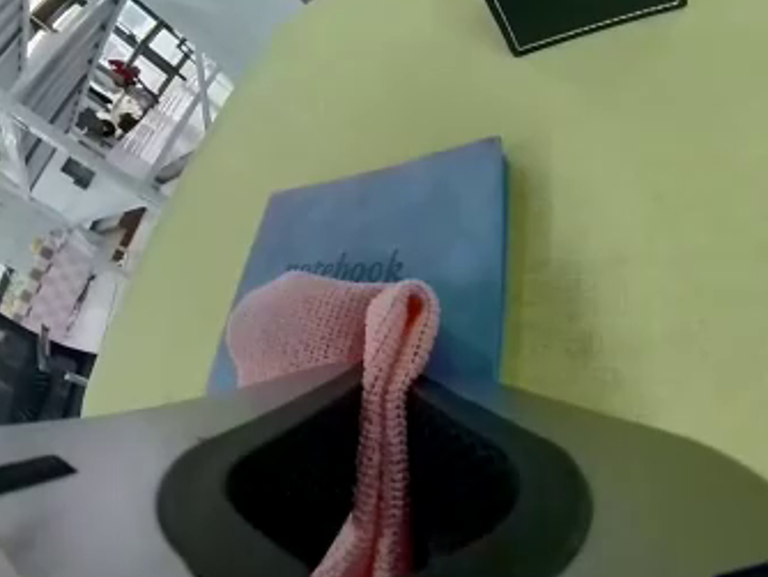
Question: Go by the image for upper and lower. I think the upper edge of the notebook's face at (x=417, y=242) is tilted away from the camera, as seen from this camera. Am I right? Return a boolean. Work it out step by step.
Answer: Normal (right, down, forward): (-0.60, -0.27, -0.76)
Result: true

